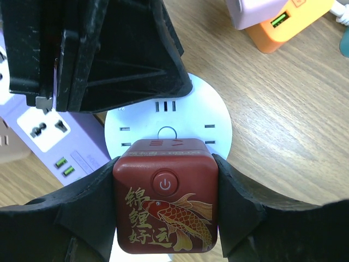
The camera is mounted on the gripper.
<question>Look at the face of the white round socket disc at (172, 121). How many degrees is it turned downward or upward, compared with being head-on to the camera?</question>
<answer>8 deg down</answer>
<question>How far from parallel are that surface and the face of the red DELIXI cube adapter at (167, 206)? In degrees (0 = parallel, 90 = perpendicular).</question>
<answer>7 deg</answer>
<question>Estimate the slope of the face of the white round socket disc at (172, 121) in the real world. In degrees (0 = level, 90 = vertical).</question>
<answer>5 deg</answer>
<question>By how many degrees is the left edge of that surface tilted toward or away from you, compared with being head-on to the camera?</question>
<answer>4 deg away</answer>
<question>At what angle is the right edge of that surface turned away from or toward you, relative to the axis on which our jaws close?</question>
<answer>3 deg toward</answer>
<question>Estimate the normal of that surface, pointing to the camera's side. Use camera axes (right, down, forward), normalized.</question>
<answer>x=-0.07, y=0.18, z=-0.98</answer>
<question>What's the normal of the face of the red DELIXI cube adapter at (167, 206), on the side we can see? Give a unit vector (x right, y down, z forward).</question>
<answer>x=-0.01, y=0.06, z=-1.00</answer>
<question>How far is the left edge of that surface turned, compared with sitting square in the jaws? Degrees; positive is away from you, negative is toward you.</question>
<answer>0</answer>
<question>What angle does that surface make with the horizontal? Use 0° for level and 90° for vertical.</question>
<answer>9 deg</answer>
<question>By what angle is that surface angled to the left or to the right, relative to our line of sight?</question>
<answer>2 deg left</answer>
